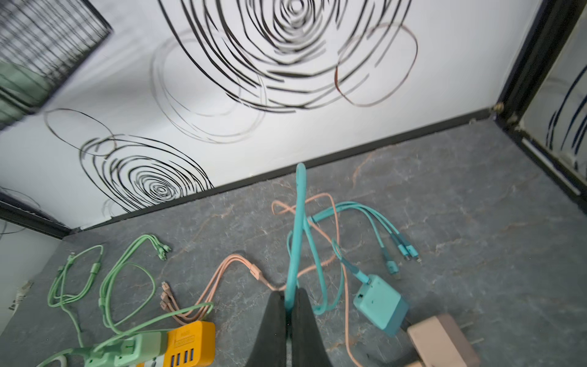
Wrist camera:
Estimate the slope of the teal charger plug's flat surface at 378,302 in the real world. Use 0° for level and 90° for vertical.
9 degrees
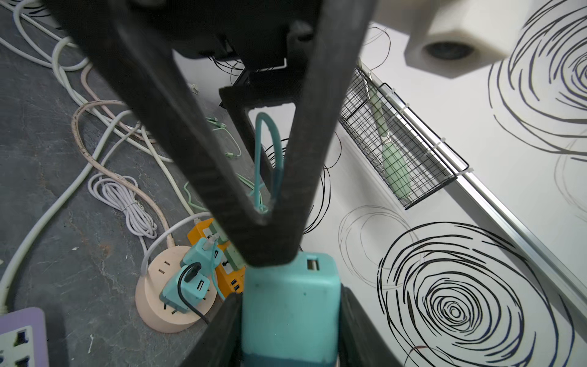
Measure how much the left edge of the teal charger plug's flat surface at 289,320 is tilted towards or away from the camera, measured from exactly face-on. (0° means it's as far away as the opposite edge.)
Away by 1 degree
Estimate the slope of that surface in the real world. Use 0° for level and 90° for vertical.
65 degrees
